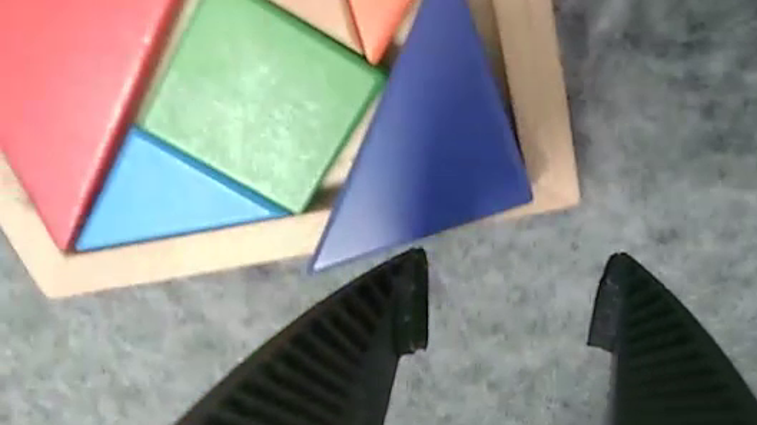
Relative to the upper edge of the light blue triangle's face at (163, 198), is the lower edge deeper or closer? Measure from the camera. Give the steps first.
Normal (right, down, forward): (-0.13, 0.50, -0.86)
Result: deeper
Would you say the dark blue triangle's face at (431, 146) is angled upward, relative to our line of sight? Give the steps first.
Normal (right, down, forward): (-0.11, 0.35, -0.93)
Result: no
